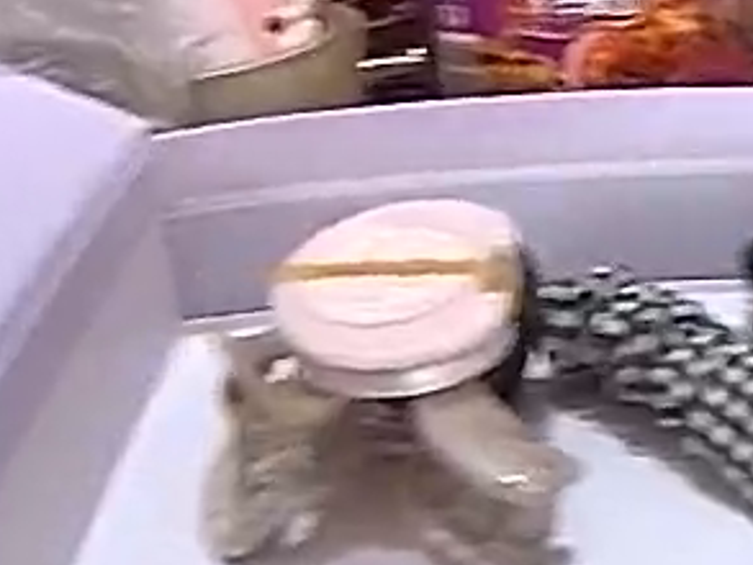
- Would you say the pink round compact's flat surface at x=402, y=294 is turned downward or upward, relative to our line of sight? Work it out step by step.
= Normal (right, down, forward): (-0.14, -0.78, -0.61)
Result: up
